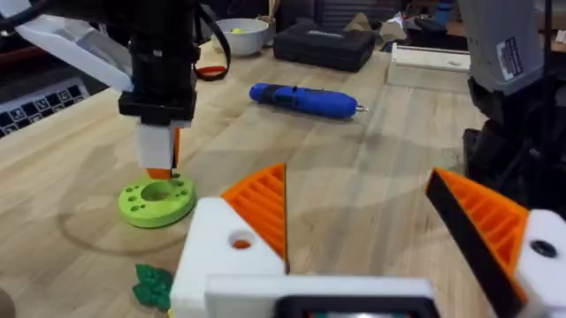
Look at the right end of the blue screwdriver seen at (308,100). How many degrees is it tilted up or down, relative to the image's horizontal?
9 deg down
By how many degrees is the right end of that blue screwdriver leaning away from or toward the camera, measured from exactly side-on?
17 deg toward
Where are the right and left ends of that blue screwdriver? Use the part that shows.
(367,110) and (249,91)
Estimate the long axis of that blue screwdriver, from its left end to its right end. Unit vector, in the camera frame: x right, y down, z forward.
(0.92, 0.21, -0.33)
